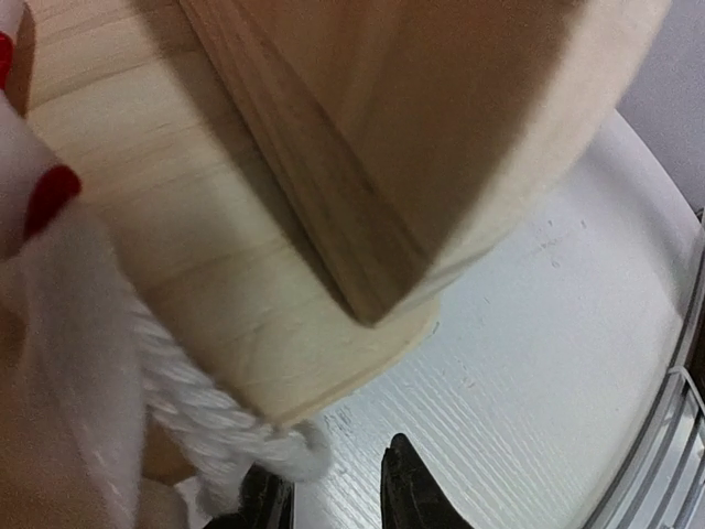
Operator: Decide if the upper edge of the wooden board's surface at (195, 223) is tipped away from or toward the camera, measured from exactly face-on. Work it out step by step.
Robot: Normal (right, down, forward): [0.21, -0.37, -0.90]
Result: away
